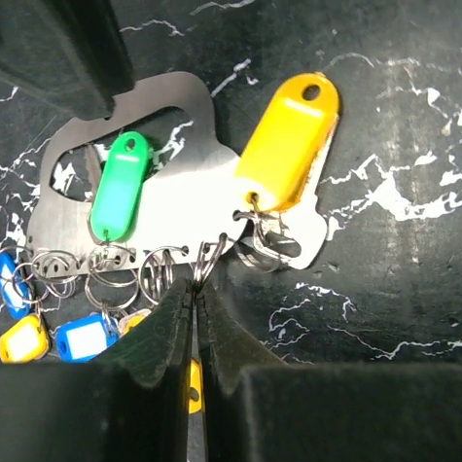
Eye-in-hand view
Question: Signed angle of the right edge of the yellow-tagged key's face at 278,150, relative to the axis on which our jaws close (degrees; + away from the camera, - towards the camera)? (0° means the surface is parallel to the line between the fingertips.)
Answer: -34

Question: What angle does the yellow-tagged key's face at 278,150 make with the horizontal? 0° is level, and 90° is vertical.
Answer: 4 deg

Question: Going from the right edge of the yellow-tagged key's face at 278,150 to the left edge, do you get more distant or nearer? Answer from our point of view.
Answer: More distant

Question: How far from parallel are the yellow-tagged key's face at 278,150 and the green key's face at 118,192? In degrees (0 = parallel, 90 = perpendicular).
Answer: 6 deg

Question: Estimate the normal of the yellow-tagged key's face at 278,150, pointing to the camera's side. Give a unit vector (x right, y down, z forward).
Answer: (-0.50, -0.05, -0.87)

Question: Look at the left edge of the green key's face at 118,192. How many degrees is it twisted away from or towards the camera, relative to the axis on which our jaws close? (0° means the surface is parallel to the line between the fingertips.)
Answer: Away from the camera by 28 deg

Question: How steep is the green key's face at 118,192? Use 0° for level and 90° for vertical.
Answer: 10 deg

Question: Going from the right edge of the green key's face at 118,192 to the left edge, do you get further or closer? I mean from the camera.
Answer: Further

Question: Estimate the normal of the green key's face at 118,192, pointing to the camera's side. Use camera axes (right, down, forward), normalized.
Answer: (-0.40, -0.07, -0.91)

